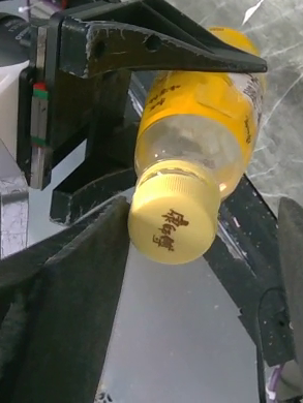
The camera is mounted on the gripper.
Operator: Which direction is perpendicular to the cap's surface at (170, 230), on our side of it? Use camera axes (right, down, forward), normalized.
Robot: (-0.26, 0.46, -0.85)
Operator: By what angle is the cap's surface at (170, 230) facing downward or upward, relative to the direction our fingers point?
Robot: 29 degrees upward
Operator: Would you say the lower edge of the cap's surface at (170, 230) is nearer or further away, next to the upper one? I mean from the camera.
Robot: further away
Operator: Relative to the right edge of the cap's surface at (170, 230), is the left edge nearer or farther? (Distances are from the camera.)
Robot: farther
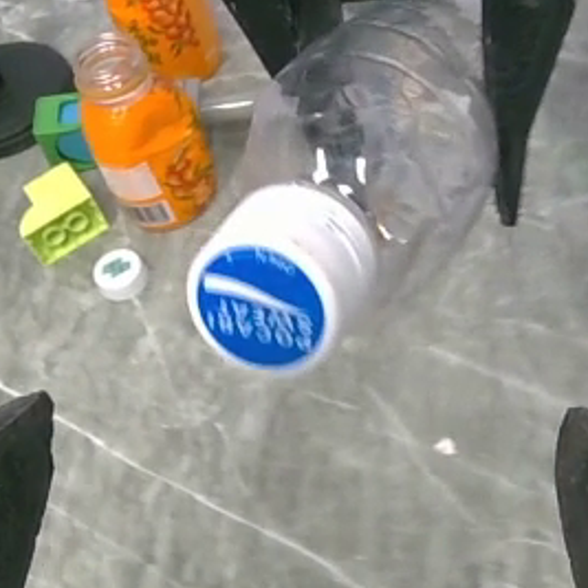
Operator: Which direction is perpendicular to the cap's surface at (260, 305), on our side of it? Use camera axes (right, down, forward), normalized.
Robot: (-0.38, 0.50, -0.78)
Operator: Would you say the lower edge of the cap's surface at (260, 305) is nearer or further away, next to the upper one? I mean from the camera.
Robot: further away
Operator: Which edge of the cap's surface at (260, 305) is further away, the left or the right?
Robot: the left edge
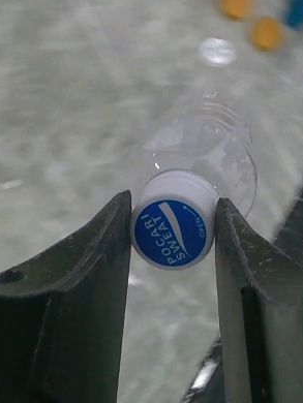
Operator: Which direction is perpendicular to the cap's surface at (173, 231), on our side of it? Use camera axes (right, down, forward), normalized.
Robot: (-0.15, 0.30, -0.94)
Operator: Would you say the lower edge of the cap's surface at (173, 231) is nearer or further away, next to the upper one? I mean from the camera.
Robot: further away
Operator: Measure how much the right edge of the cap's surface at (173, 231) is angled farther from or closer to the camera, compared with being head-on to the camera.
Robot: 6 degrees closer to the camera
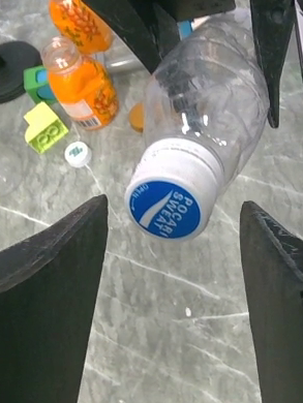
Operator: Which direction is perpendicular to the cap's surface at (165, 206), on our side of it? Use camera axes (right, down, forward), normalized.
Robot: (-0.27, 0.54, -0.80)
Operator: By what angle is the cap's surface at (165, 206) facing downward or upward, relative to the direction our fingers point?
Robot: 23 degrees upward
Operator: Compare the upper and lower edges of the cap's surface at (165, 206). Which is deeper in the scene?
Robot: the lower edge
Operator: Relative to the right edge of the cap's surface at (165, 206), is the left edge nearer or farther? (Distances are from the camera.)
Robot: farther
